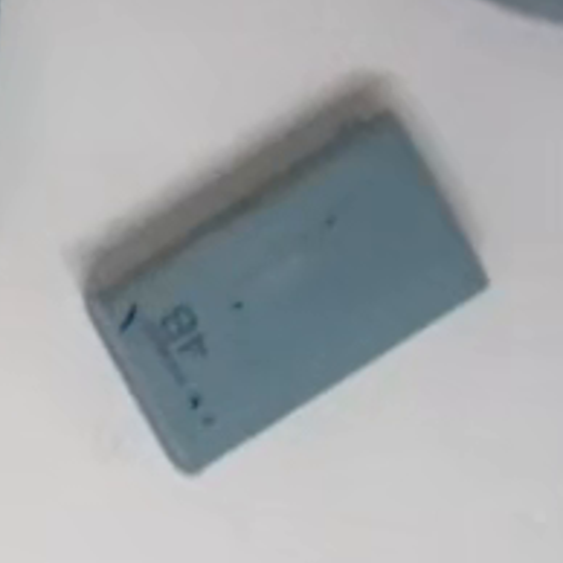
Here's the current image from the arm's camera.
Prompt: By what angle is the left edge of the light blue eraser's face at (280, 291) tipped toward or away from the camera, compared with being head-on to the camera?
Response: Toward the camera by 16 deg.

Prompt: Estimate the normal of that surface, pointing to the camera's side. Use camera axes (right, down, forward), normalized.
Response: x=0.28, y=0.01, z=-0.96

